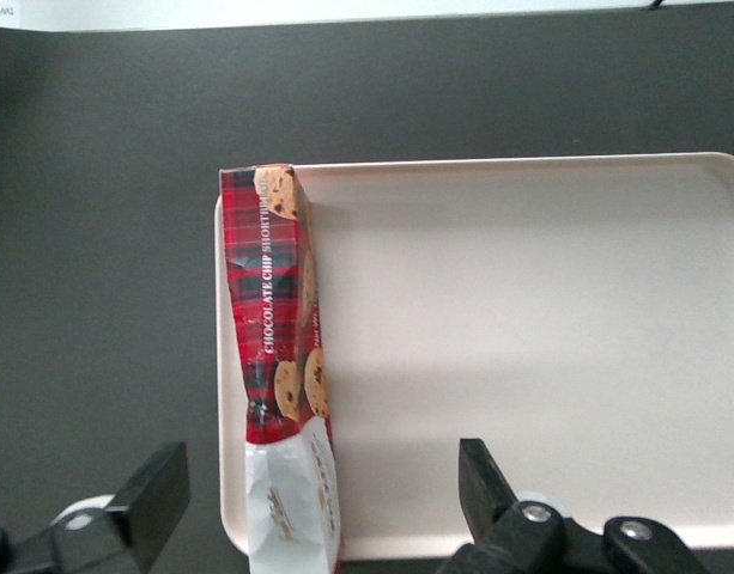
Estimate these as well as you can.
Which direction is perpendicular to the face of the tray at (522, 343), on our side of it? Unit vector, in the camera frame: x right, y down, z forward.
[-0.01, -0.10, -0.99]

